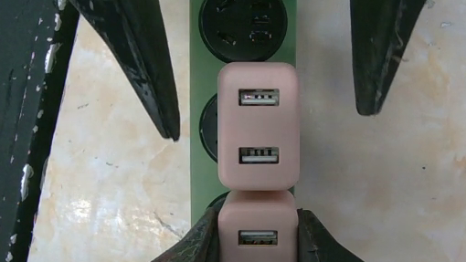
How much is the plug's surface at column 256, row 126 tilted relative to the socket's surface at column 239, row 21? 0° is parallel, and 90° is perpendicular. 2°
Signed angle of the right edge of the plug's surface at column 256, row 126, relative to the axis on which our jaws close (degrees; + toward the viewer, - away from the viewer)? -2
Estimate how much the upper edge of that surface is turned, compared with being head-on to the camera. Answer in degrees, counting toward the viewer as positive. -2
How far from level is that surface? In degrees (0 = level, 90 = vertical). 2°
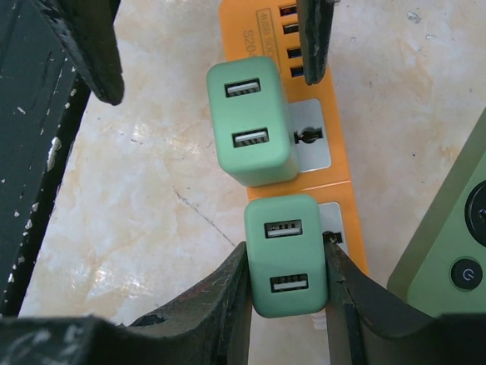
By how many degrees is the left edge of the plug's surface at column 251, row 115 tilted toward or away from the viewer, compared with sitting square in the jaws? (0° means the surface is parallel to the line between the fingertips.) away by 2°
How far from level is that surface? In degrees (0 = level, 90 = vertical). 6°
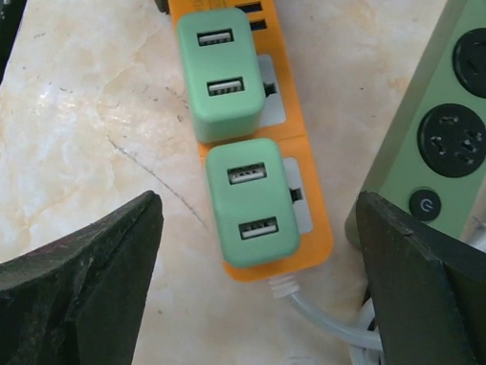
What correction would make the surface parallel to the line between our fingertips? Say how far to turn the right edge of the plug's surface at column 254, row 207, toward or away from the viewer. turn it toward the viewer by 9°
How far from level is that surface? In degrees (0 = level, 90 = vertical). 4°
